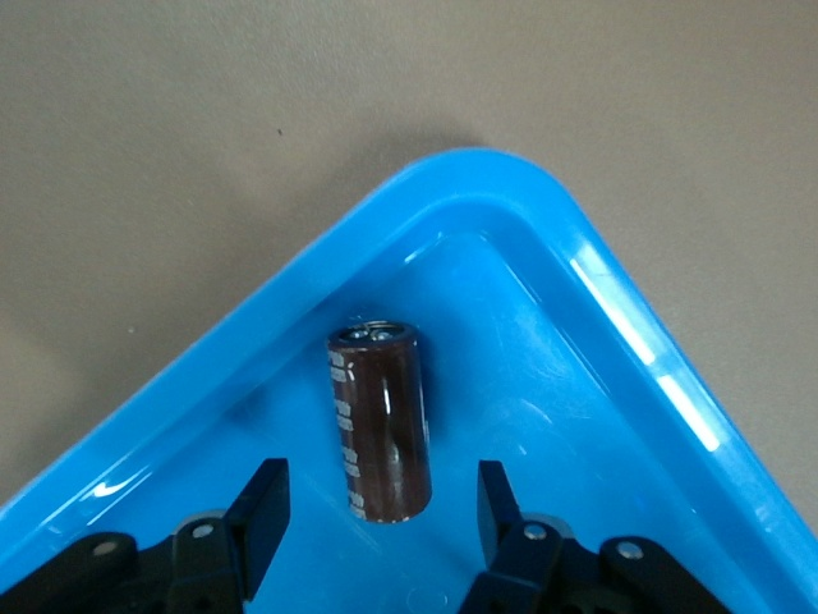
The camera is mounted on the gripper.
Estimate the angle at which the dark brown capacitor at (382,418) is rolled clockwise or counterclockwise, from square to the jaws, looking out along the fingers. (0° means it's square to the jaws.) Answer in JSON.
{"direction": "CCW", "degrees": 4}
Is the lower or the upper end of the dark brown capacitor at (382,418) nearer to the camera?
Upper
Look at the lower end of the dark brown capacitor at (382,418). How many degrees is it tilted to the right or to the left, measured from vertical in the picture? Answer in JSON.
{"direction": "right", "degrees": 7}
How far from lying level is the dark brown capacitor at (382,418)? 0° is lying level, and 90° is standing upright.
0°
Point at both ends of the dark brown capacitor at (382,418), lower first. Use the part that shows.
(395,523) and (370,321)
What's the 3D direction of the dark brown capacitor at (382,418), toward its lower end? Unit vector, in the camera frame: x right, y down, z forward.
[0.10, 0.97, 0.21]
